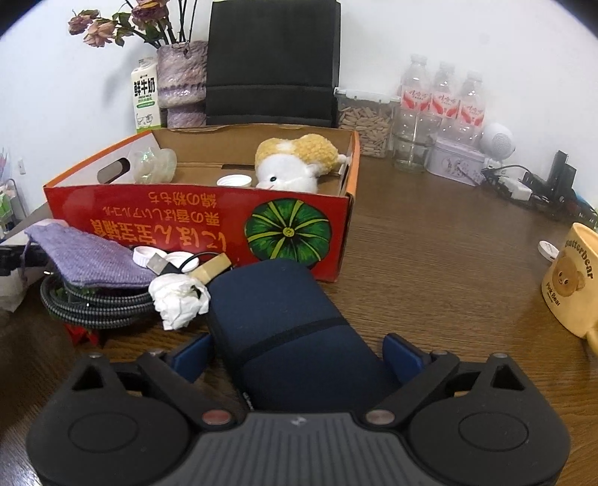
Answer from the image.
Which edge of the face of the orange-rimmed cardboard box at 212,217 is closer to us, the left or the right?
The right edge
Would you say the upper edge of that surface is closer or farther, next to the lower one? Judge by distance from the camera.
Closer
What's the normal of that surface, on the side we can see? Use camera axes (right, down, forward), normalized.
[-0.18, 0.58, -0.79]
